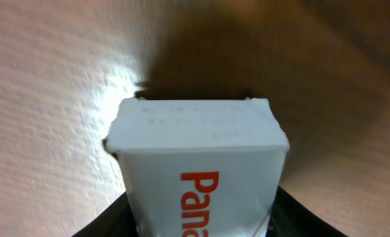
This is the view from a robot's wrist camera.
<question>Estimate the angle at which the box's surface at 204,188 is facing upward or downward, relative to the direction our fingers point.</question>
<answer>Downward by 1 degree.</answer>
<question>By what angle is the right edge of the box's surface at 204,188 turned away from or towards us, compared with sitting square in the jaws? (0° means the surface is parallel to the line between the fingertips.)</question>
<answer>Away from us by 5 degrees.</answer>
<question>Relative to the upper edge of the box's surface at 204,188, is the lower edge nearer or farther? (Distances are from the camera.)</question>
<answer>Farther.</answer>
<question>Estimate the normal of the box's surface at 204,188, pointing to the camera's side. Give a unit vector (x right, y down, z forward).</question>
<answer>x=0.07, y=0.44, z=-0.90</answer>
